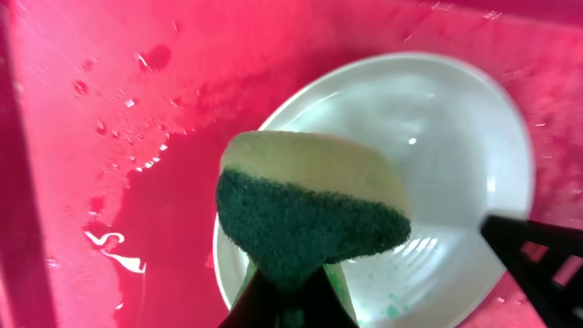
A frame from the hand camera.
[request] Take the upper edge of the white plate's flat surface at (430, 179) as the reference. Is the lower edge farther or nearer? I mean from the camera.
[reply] farther
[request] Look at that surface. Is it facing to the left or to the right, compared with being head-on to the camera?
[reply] to the right
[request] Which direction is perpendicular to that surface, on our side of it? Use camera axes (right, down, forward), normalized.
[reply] (0.22, 0.31, -0.92)
